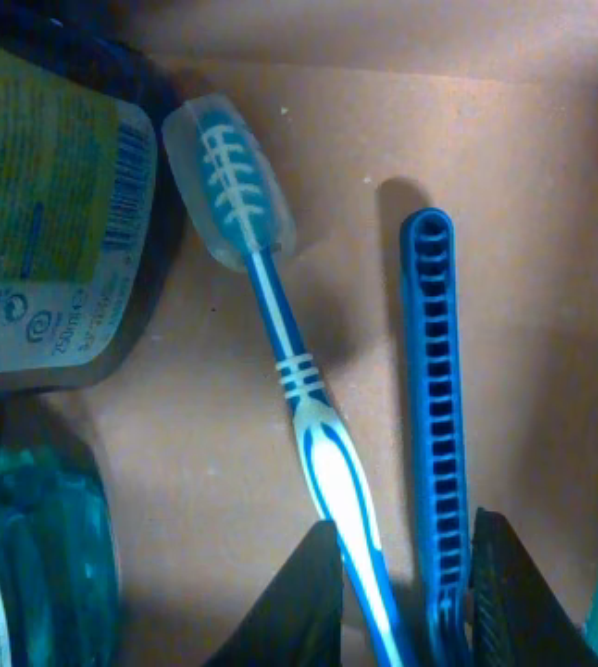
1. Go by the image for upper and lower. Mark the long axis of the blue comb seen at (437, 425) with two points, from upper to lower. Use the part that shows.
(424, 208) and (451, 666)
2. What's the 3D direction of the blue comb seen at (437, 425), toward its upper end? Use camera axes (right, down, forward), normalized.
x=-0.08, y=-0.99, z=-0.09
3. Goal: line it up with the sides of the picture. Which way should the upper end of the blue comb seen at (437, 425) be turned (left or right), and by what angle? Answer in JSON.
{"turn": "right", "degrees": 3}
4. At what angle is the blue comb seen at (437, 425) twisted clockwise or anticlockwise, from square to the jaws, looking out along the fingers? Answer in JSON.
{"direction": "anticlockwise", "degrees": 4}
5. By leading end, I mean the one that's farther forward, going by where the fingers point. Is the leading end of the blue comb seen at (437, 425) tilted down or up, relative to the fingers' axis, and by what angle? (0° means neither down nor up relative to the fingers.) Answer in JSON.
{"direction": "up", "degrees": 71}
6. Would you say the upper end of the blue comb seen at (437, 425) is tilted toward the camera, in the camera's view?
Yep.
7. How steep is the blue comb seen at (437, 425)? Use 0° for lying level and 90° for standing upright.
2°.
